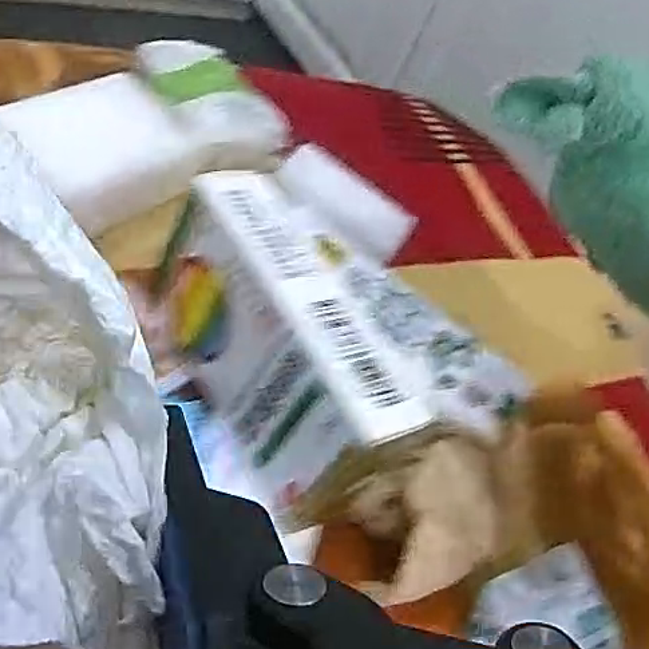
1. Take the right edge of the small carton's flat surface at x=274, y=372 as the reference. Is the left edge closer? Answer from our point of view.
No
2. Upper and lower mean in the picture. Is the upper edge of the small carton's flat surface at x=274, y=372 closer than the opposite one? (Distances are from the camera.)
Yes
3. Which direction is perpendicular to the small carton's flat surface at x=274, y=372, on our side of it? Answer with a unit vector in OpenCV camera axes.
x=-0.70, y=0.12, z=-0.70
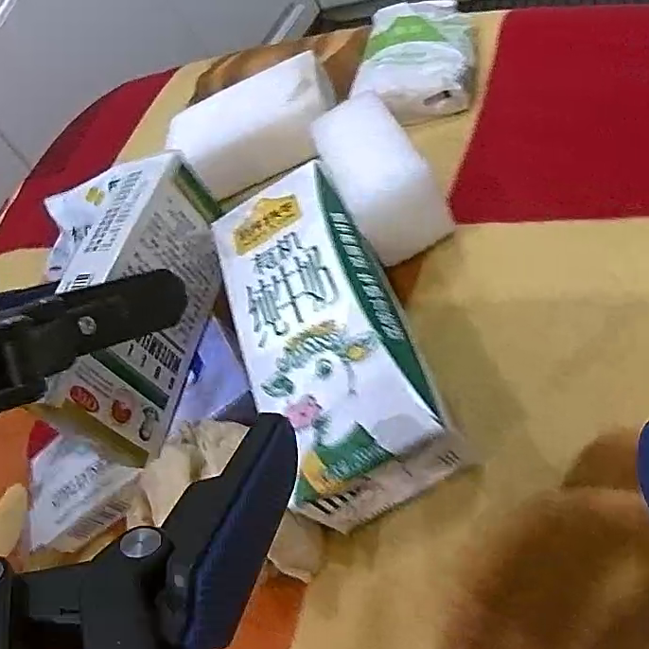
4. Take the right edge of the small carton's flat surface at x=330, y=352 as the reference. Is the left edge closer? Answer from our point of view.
No
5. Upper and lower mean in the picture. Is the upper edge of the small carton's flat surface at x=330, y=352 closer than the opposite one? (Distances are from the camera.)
No
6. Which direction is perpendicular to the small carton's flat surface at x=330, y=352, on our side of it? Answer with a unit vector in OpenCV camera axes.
x=-0.44, y=-0.46, z=-0.77
